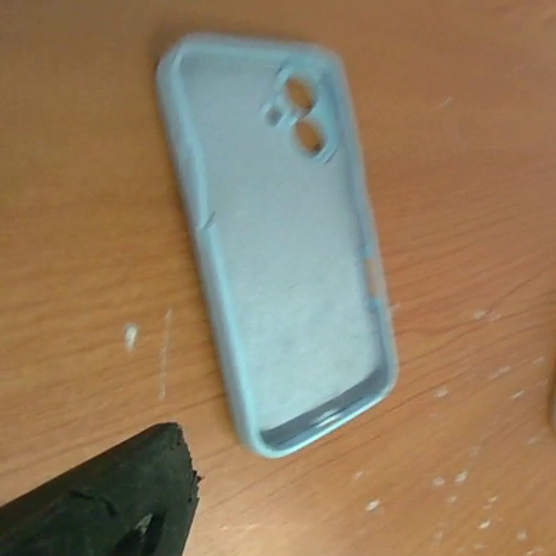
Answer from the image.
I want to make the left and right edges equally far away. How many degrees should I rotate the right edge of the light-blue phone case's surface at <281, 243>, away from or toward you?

turn it toward me by 35°

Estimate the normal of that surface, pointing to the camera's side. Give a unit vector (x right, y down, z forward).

[0.56, -0.03, -0.83]

